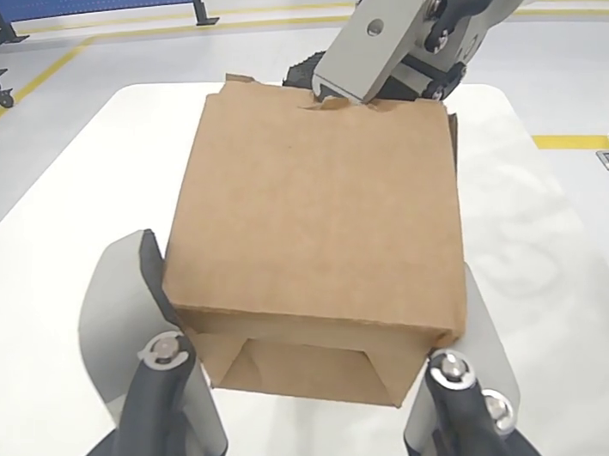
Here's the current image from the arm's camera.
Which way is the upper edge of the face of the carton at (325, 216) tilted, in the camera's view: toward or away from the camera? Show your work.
Normal (right, down, forward): x=-0.03, y=-0.60, z=-0.80
Result: away from the camera
